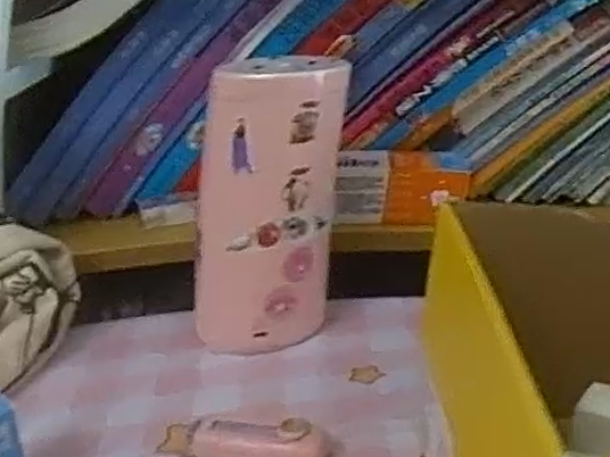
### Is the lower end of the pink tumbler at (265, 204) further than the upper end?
yes

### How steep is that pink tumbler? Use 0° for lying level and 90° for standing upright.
89°

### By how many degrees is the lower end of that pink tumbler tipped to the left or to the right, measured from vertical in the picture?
5° to the left

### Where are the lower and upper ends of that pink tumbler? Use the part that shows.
(259, 353) and (284, 57)

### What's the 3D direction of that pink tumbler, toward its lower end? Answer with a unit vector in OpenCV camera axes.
(-0.02, 0.95, 0.31)

